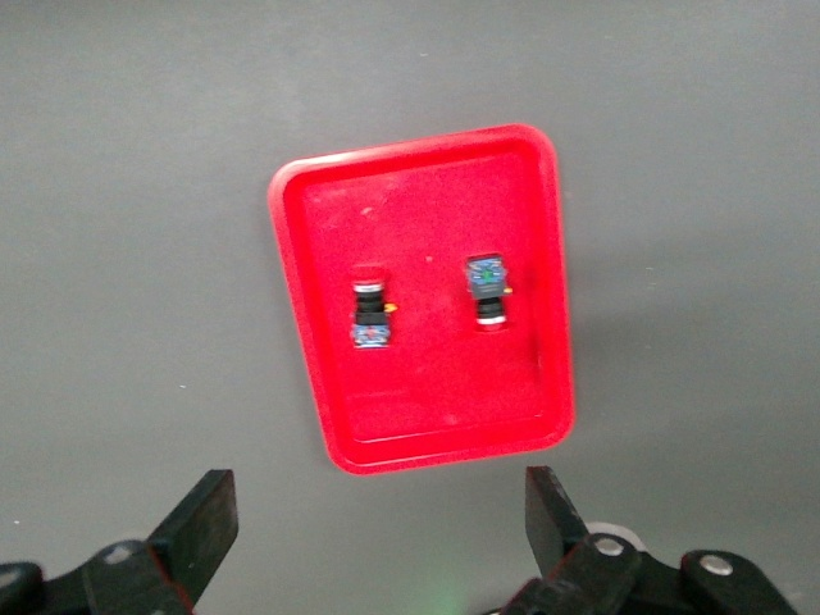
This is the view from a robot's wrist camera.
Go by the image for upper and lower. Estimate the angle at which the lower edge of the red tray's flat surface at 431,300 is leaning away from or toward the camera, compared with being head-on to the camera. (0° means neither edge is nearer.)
away from the camera by 15 degrees
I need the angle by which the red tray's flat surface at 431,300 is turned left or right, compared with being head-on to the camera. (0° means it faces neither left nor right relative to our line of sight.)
right by 3 degrees
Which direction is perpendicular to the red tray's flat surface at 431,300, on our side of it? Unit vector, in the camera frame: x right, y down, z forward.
[0.01, 0.27, -0.96]
